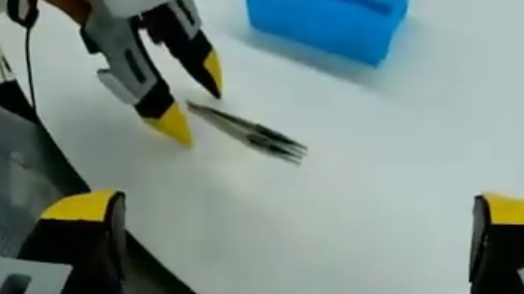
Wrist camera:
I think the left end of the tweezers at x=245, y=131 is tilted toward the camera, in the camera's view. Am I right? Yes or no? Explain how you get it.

Ends: left x=187, y=103; right x=304, y=156
Axis, right to left (right, down, forward): (-0.85, -0.38, 0.37)
Result: no

